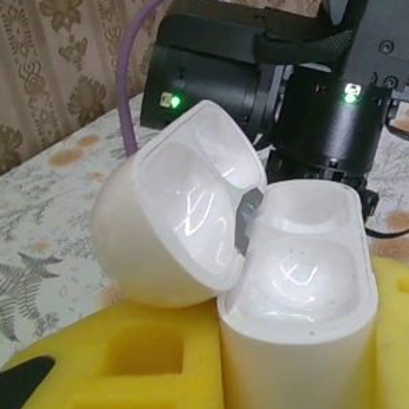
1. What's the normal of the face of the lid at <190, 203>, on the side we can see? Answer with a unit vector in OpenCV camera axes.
(0.64, -0.50, -0.59)
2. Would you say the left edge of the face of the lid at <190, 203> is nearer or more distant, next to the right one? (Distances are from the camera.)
nearer
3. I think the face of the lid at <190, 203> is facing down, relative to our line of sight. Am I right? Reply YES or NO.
NO
